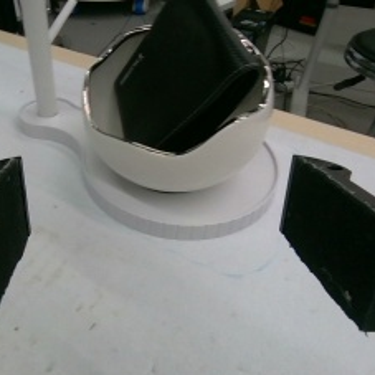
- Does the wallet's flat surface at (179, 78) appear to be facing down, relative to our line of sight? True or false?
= False.
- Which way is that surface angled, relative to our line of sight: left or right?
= Left.
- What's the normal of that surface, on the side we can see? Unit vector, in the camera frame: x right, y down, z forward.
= [-0.72, -0.17, -0.67]
